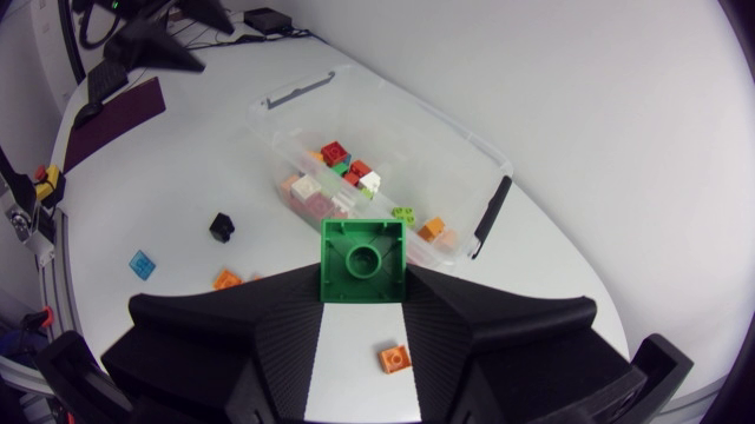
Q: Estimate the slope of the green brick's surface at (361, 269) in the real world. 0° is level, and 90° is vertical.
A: 12°
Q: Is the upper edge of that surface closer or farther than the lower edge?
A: farther
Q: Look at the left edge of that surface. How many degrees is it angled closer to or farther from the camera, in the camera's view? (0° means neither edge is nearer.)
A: 4° closer to the camera
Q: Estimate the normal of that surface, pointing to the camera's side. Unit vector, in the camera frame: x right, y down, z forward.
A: [0.12, -0.39, -0.91]
